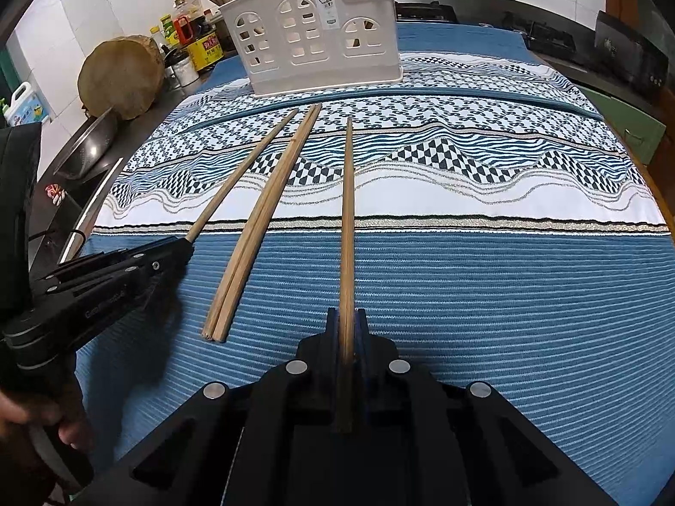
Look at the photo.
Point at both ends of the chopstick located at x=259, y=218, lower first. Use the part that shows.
x=213, y=340 and x=319, y=103
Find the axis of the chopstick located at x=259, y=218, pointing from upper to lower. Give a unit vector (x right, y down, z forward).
(-0.22, 0.86, -0.46)
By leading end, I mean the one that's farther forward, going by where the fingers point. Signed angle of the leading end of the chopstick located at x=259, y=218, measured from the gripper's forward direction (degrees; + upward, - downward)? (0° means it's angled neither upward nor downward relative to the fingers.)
46
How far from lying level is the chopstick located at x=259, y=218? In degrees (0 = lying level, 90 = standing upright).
1 degree
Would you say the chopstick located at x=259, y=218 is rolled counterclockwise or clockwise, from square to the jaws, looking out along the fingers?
CW
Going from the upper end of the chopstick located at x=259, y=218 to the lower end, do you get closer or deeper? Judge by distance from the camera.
Closer
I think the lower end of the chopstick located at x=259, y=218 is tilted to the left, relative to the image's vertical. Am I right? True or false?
True
